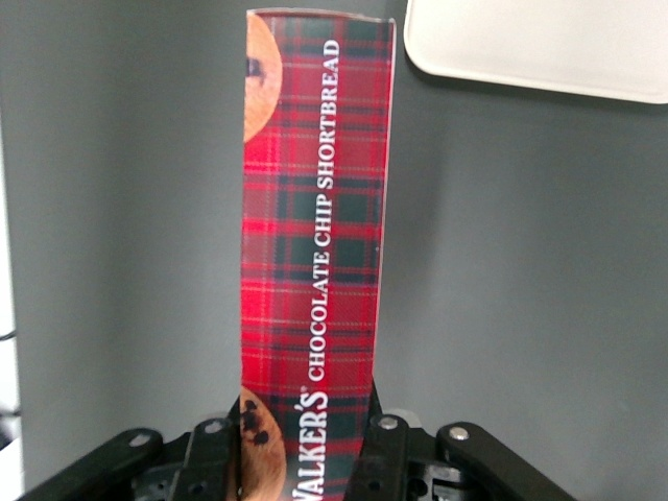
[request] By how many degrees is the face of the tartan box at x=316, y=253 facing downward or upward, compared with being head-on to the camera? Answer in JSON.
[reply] {"direction": "down", "degrees": 4}
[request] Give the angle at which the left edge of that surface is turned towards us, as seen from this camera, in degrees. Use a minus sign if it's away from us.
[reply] -2
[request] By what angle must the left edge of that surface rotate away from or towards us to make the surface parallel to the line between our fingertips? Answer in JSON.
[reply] {"turn": "none", "degrees": 0}
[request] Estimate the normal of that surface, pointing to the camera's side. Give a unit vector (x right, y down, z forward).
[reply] [0.00, 0.07, -1.00]
